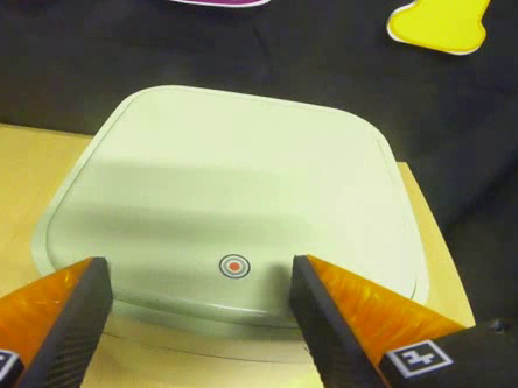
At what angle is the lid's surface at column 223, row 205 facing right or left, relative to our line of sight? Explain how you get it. Normal (right, down, forward): (0.15, -0.64, -0.75)
Result: 7 degrees right
